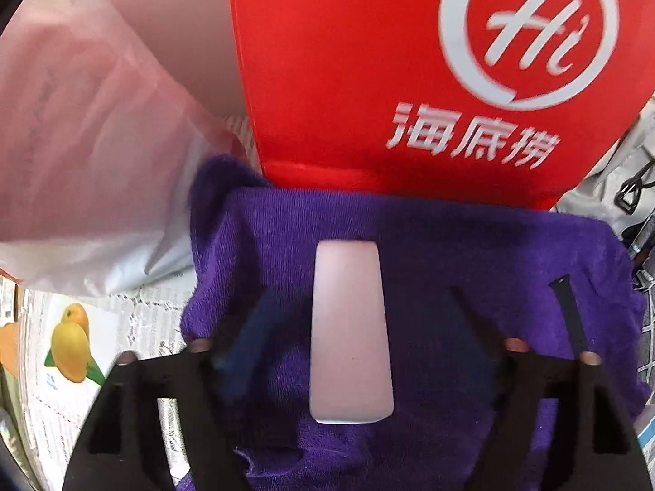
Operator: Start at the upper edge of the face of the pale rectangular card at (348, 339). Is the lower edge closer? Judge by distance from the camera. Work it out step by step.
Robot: Normal (right, down, forward): x=0.03, y=-0.59, z=-0.81
Result: yes
